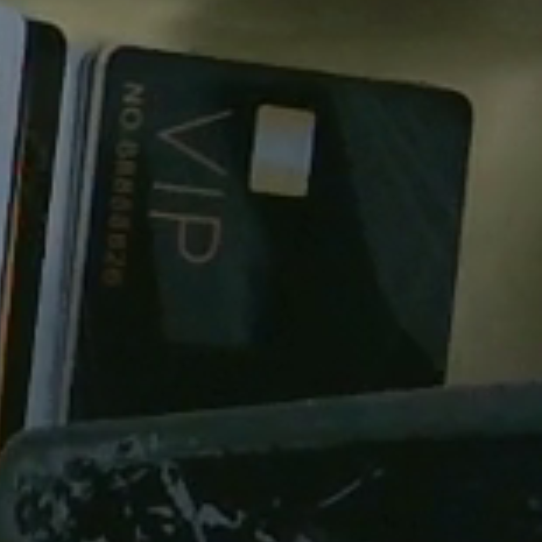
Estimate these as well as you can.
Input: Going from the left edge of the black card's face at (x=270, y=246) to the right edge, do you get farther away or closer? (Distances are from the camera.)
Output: Farther away
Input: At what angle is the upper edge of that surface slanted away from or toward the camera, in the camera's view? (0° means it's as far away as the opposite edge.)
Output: 5° toward the camera
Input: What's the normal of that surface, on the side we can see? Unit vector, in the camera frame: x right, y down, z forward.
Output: x=0.64, y=0.08, z=-0.77
